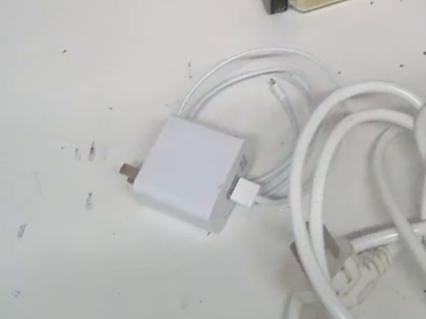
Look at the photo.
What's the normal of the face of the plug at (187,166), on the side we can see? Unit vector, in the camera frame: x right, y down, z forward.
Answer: (-0.24, -0.44, -0.86)
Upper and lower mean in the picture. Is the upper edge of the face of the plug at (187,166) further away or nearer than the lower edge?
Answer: Further away
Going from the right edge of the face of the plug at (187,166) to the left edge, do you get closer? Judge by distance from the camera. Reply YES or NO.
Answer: NO
